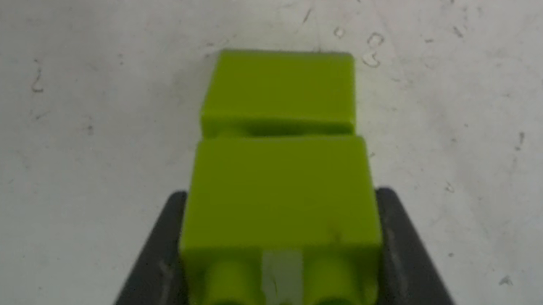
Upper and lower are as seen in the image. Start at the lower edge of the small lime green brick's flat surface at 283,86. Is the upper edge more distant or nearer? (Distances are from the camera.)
more distant
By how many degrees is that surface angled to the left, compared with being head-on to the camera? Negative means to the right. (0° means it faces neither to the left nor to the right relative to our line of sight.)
-2
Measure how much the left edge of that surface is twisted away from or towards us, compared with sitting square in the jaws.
towards by 1°
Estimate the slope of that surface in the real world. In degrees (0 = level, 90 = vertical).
87°
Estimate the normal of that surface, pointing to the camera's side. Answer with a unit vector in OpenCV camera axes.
[0.01, -0.62, -0.79]
